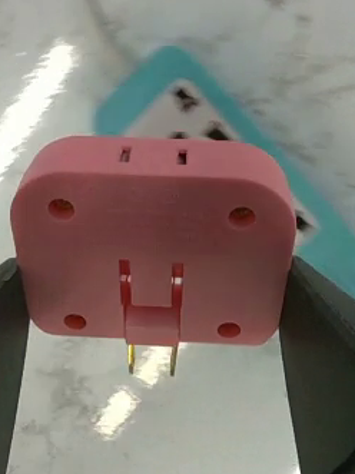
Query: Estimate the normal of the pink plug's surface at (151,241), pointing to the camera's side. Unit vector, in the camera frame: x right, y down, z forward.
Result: (-0.05, 0.59, -0.80)
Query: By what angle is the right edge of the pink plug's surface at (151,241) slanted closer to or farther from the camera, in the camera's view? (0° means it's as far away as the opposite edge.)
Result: closer by 6 degrees
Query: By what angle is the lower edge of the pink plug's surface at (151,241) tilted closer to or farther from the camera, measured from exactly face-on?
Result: farther by 37 degrees
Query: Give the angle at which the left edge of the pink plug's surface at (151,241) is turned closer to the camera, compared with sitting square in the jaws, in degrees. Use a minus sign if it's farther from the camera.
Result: -4
